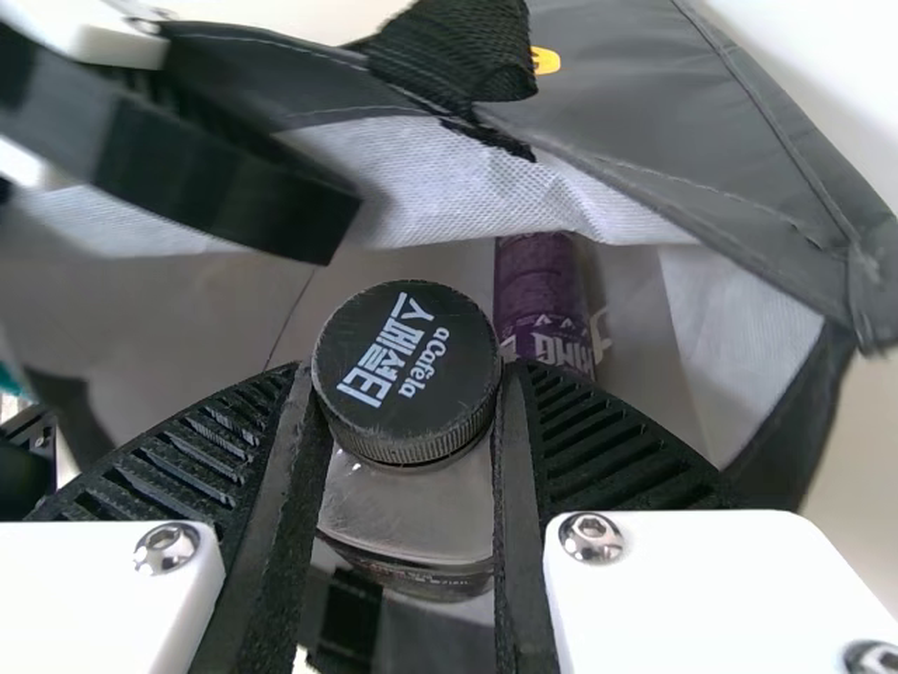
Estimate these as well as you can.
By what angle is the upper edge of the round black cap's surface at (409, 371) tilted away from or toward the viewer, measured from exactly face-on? away from the viewer by 24 degrees
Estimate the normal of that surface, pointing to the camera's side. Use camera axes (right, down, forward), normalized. x=-0.04, y=-0.46, z=-0.89
